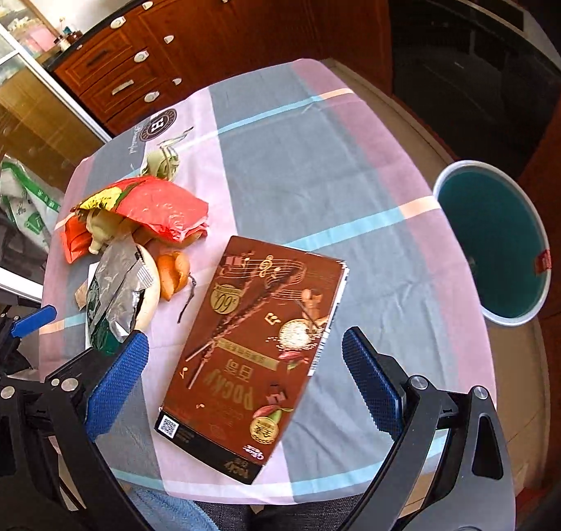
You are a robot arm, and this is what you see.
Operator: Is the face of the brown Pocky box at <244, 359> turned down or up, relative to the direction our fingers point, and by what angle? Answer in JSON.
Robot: {"direction": "up", "degrees": 37}
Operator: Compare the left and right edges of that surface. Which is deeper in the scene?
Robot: the left edge
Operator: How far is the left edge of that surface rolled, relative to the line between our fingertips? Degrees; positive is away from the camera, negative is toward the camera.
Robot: 19
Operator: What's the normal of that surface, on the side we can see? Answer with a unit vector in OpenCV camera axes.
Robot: x=-0.20, y=-0.35, z=-0.91
